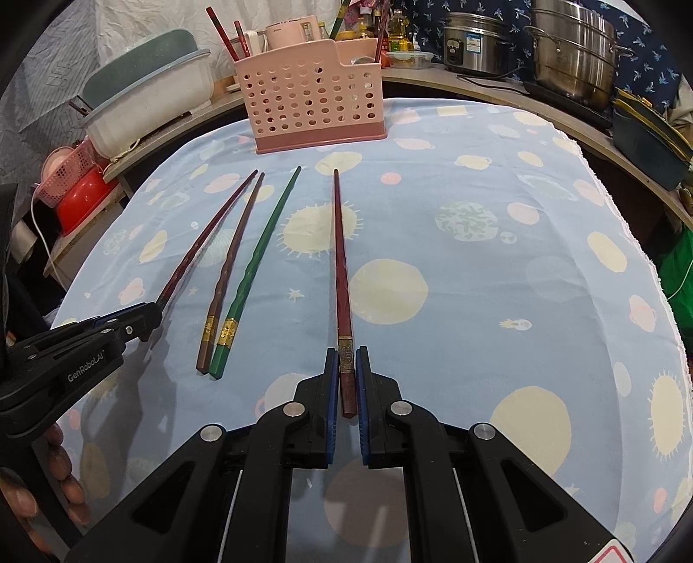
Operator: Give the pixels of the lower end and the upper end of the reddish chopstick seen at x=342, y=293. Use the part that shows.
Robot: x=350, y=418 and x=335, y=169
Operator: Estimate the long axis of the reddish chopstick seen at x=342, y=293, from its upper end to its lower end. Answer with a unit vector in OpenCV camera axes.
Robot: x=0.05, y=0.70, z=-0.71
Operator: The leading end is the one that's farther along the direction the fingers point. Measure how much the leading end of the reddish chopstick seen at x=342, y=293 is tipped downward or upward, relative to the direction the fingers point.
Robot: 32° up
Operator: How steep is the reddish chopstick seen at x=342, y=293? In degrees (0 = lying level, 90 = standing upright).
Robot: 7°
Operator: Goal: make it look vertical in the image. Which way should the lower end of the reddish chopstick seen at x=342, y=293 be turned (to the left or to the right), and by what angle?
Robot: Turn it 3° left
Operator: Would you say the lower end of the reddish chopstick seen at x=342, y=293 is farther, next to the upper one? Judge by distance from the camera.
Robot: No
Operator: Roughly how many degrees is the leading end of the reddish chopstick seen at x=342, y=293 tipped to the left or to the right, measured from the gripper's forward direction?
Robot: 4° left
